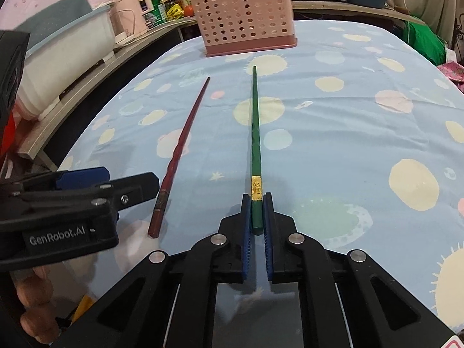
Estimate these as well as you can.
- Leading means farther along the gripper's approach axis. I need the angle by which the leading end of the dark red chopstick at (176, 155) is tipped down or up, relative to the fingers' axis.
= 32 degrees up
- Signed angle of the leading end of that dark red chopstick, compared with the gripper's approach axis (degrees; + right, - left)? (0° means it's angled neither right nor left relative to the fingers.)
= 0
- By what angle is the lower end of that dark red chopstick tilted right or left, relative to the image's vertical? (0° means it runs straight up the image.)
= 20 degrees left
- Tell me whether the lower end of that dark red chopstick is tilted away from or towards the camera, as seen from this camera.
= towards the camera
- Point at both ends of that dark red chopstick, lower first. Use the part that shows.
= (152, 237) and (209, 76)
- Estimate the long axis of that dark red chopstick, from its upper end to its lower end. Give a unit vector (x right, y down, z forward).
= x=-0.09, y=0.80, z=-0.60
